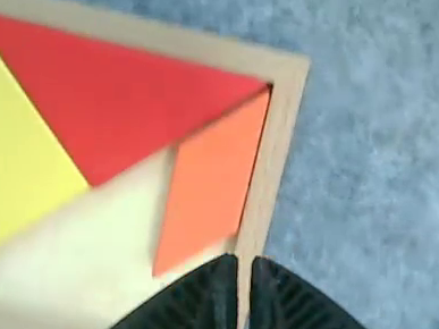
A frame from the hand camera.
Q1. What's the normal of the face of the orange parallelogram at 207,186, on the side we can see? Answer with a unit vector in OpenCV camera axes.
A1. x=-0.09, y=0.16, z=-0.98

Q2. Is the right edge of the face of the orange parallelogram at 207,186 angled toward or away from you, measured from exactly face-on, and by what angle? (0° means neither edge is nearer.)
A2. 7° toward

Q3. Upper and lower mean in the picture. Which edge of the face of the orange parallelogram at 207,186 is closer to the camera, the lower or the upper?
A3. upper

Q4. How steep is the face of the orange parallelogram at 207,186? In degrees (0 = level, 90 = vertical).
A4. 2°

